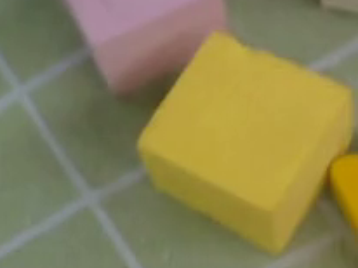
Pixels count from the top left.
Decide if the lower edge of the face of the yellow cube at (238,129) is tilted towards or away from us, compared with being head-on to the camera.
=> towards
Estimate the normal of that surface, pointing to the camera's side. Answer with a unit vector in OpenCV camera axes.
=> [-0.13, -0.36, -0.92]
